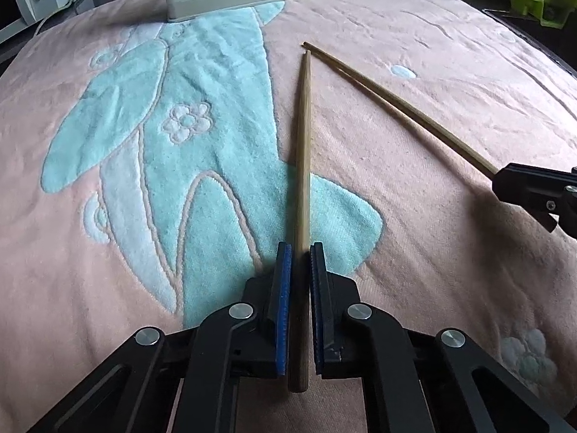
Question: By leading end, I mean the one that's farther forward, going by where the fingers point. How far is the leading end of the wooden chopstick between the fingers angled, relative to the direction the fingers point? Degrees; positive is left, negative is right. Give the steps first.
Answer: Ends: upper column 305, row 50; lower column 297, row 392
Axis, lower to upper (right, down, forward): x=0.05, y=-0.84, z=0.53
Fingers: x=0.03, y=-0.39, z=0.92
Result: -2

